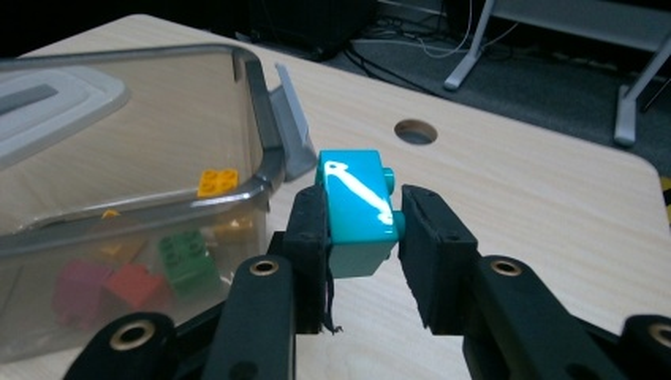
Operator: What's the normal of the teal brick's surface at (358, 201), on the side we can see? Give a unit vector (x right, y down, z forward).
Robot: [0.01, -0.57, -0.82]
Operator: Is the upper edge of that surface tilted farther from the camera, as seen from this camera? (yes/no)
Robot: yes
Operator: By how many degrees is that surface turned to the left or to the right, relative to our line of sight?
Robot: to the right by 4°
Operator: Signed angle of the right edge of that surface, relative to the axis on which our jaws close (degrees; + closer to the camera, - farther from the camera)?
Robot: 0
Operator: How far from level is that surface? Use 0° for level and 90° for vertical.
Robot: 9°
